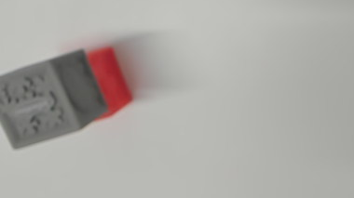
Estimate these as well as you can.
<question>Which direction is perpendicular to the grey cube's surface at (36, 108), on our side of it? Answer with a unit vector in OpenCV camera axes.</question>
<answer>x=-0.28, y=0.24, z=-0.93</answer>
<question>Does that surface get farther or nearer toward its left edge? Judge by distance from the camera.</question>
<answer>Farther.</answer>
